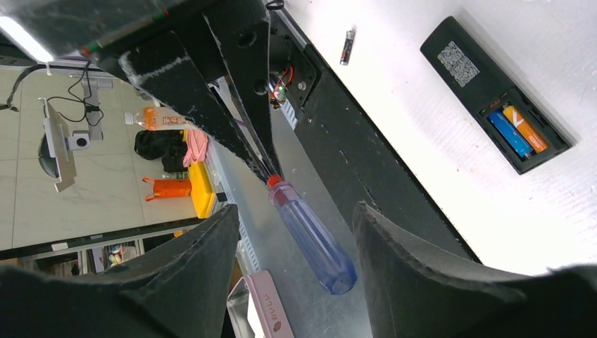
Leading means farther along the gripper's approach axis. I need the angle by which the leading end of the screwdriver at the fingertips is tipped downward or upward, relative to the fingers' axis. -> 22° down
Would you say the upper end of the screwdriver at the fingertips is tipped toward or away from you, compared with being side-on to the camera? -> away
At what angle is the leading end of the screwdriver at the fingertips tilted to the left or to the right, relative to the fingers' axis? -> 25° left
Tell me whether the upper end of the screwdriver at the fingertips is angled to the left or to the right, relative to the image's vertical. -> left
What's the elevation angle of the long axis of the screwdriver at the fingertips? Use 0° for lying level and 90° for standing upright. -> 9°
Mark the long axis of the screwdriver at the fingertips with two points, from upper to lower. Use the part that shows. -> (x=269, y=176) and (x=349, y=290)
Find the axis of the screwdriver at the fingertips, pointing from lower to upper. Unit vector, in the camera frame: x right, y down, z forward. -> [-0.39, -0.43, 0.81]
